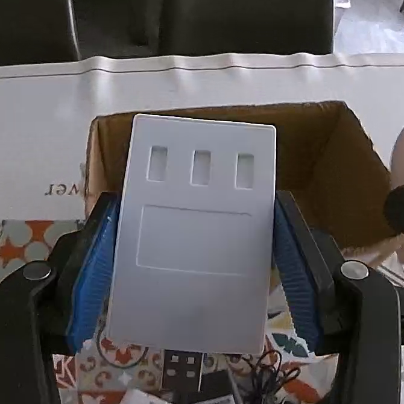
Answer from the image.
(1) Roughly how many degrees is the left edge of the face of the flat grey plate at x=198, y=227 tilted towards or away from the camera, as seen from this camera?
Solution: Towards by 3 deg.
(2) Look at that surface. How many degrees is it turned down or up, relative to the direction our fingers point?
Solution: Up by 39 deg.
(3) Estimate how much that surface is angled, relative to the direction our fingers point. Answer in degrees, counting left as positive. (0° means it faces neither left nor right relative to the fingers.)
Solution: -2
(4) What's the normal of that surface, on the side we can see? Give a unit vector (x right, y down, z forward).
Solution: (0.07, -0.15, -0.99)
